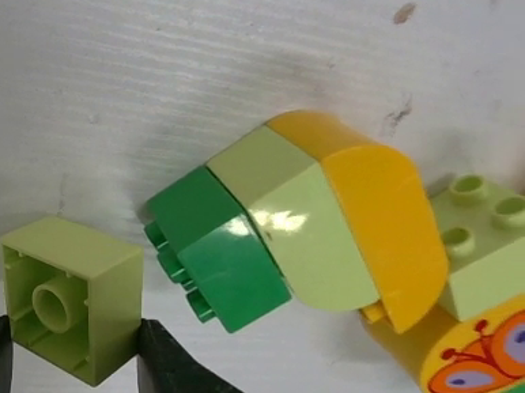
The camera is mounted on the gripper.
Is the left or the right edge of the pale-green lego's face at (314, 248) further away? right
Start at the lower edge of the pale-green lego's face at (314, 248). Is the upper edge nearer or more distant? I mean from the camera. nearer
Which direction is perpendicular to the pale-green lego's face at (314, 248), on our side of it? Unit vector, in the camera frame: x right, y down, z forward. [0.37, 0.39, -0.84]
